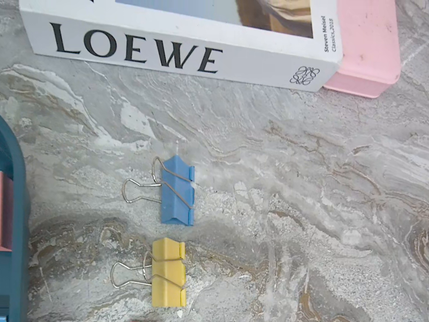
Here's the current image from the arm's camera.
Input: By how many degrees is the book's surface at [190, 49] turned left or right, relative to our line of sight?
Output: 4 degrees right
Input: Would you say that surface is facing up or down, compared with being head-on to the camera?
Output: Down
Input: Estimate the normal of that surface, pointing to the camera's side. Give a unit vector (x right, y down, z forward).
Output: [0.07, 0.90, -0.44]
